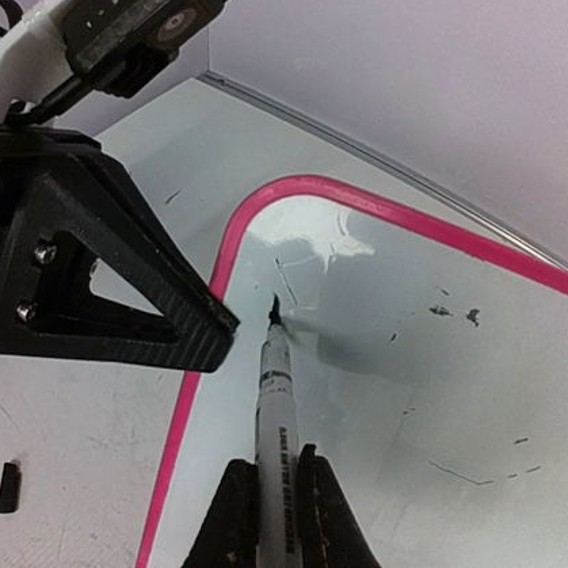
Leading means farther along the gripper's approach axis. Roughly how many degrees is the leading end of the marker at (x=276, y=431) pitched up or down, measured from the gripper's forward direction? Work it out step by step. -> Ends: upper (x=273, y=296); lower (x=279, y=567)
Axis, lower to upper (right, down, forward): (-0.03, -0.52, 0.85)
Fingers: (-0.02, -0.52, 0.86)
Result: 0°
